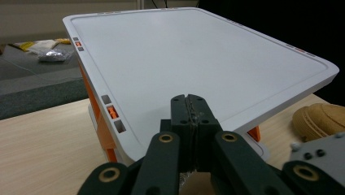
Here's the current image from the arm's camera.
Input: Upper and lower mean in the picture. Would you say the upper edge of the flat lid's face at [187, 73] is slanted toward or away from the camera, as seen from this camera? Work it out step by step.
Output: Normal (right, down, forward): (0.09, -0.77, -0.64)
Result: away from the camera
